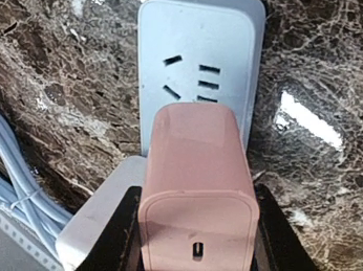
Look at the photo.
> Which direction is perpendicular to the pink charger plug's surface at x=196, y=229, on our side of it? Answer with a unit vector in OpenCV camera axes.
x=-0.02, y=0.49, z=-0.87
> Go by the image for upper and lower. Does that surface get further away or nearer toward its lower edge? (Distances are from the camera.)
further away
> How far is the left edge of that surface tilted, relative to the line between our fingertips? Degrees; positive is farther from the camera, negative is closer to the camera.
-2
